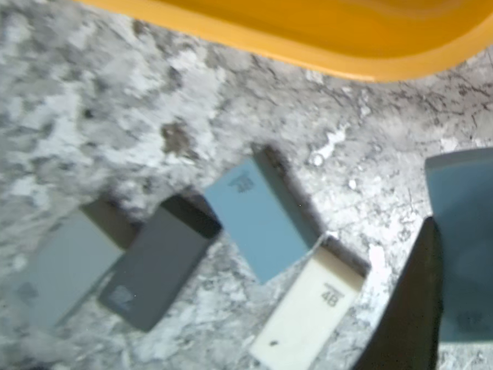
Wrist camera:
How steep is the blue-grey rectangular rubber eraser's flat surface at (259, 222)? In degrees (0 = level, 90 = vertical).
0°
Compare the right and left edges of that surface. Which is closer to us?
right
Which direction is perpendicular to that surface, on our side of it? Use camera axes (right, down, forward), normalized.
[-0.49, 0.32, -0.81]
